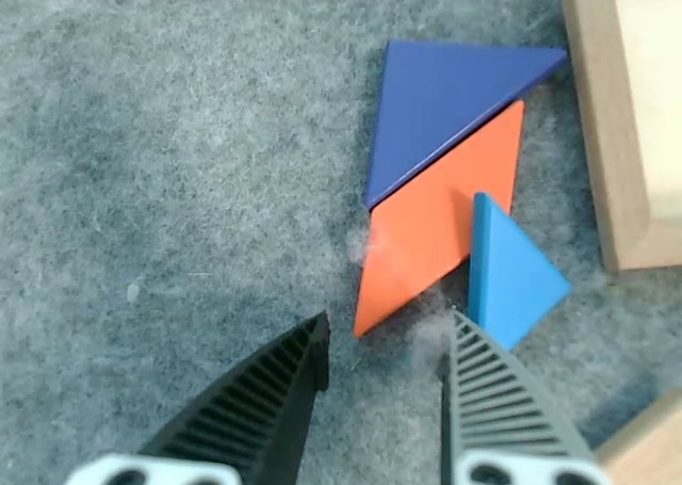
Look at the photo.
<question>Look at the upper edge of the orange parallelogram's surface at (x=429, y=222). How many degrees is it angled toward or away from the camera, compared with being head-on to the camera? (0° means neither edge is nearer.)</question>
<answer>7° away.</answer>
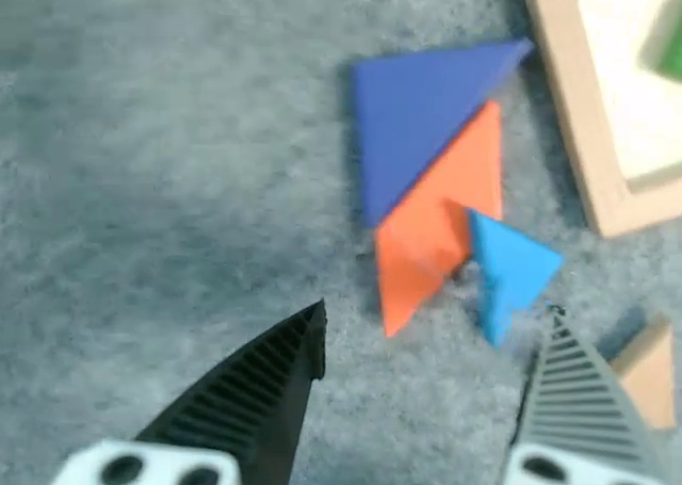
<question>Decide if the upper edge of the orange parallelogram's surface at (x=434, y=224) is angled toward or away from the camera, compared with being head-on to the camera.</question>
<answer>Toward.</answer>
